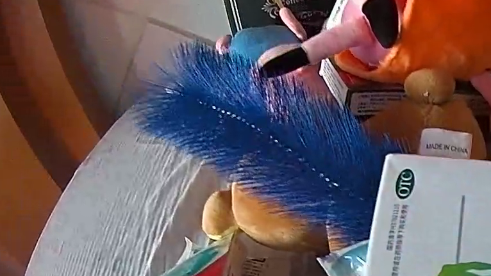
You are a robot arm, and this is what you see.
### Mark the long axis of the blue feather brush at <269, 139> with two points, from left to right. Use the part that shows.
<157, 73> and <384, 211>

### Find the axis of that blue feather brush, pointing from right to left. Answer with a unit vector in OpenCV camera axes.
(-0.69, -0.44, 0.57)

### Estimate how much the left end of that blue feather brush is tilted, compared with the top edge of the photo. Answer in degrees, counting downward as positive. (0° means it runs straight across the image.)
-31

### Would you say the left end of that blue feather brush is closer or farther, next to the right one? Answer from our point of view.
farther

